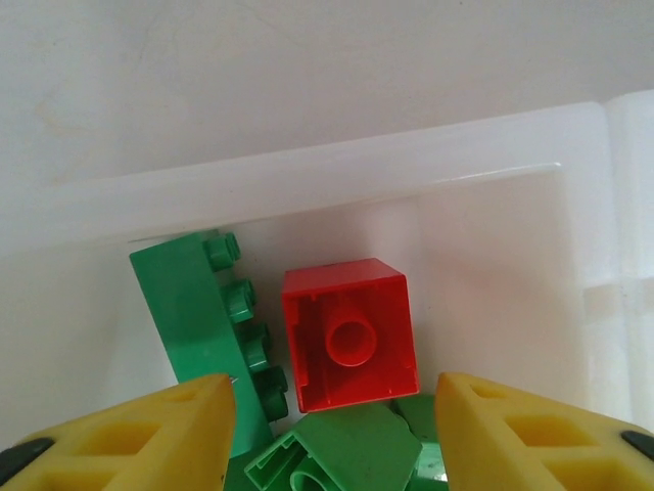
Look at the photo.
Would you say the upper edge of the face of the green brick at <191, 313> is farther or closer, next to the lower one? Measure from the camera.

Closer.

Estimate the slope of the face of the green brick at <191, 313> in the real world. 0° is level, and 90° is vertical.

1°.

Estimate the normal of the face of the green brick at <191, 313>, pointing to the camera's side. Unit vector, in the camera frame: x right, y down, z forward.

[0.10, 0.09, -0.99]

